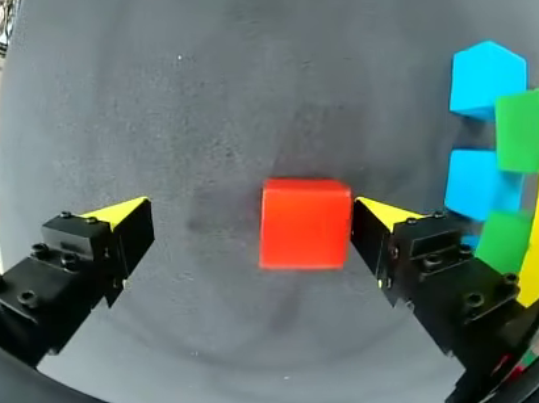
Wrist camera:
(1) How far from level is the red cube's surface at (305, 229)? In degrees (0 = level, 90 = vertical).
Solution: 2°.
